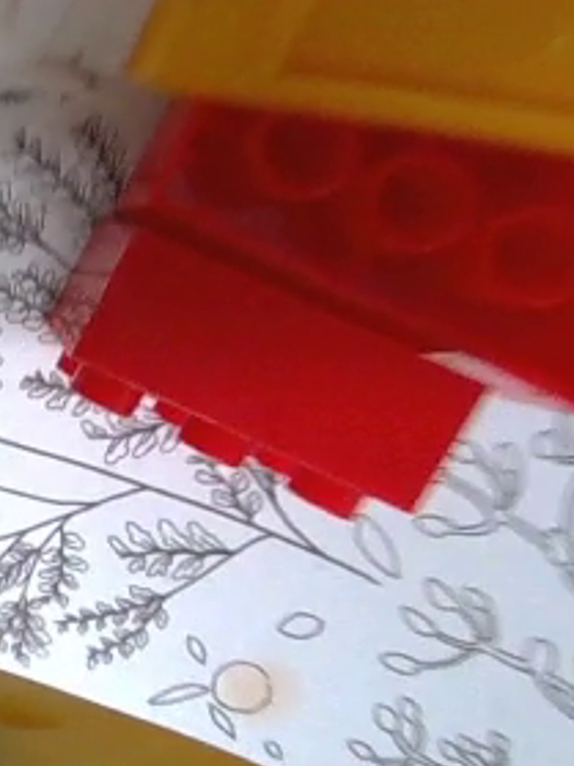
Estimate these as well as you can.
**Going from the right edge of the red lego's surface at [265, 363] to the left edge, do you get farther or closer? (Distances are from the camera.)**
closer

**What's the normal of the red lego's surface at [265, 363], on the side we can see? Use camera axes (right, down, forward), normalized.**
(0.30, 0.16, -0.94)

